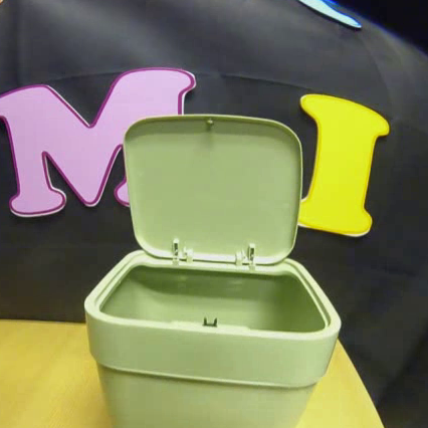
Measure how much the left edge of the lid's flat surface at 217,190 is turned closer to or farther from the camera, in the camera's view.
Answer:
1° closer to the camera
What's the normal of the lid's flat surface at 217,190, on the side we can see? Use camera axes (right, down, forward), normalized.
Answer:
[0.01, 0.18, -0.98]
